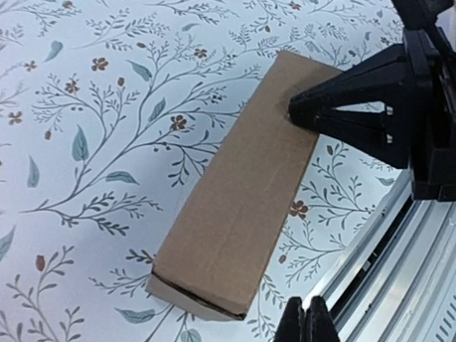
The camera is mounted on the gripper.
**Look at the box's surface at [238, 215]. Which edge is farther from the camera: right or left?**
The right edge.

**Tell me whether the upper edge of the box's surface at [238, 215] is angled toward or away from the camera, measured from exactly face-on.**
Away.

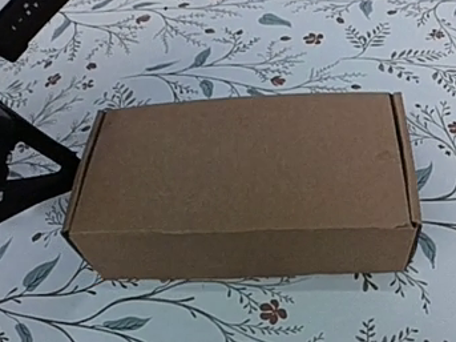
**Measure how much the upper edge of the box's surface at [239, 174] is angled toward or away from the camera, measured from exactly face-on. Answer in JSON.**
{"direction": "away", "degrees": 37}

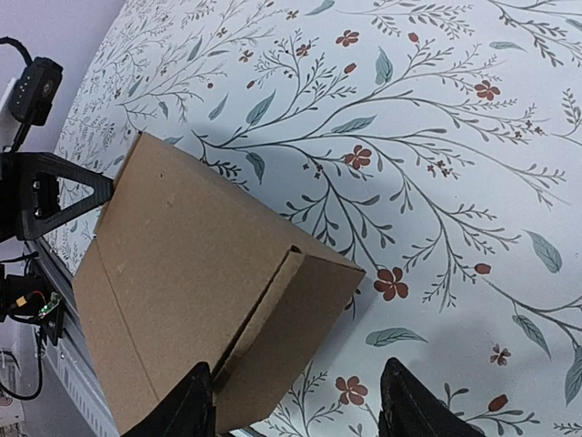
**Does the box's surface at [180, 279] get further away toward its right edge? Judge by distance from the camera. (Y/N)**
N

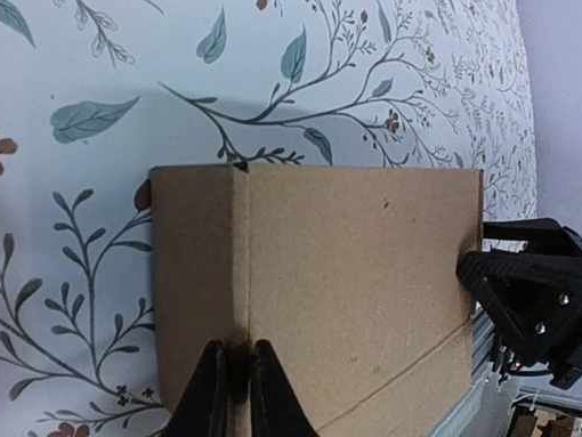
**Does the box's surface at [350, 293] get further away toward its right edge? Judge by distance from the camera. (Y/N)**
Y

